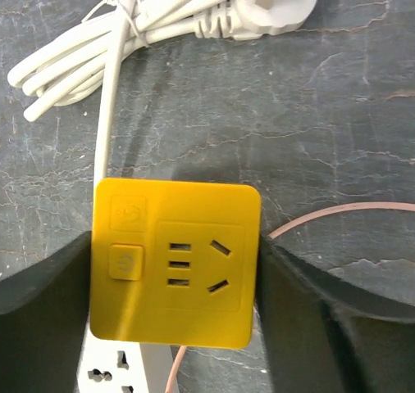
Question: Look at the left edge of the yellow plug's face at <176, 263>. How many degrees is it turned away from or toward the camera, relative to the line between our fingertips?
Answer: Away from the camera by 3 degrees.

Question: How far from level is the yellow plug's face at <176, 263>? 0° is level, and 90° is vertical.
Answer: 23 degrees.

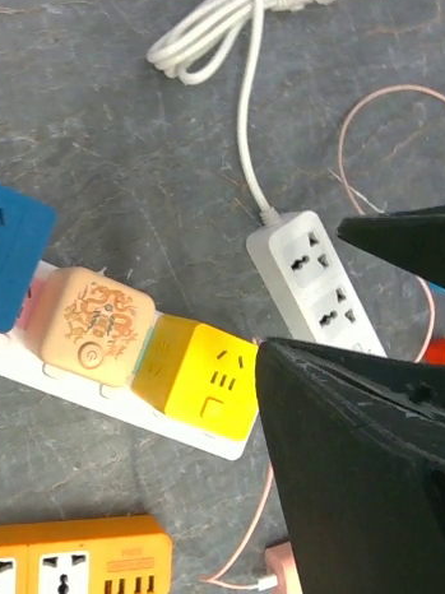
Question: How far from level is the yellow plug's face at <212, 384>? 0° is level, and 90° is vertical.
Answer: 1 degree.

